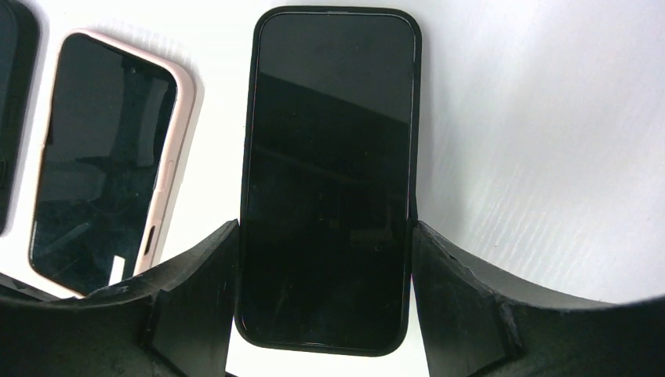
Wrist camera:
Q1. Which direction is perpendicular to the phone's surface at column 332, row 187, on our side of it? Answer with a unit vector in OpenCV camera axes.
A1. (-0.05, -0.03, -1.00)

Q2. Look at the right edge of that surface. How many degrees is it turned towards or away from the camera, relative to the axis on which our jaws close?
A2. 3° towards

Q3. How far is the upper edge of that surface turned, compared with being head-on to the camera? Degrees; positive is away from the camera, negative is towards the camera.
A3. 2

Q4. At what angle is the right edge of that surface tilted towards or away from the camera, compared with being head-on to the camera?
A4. 3° towards

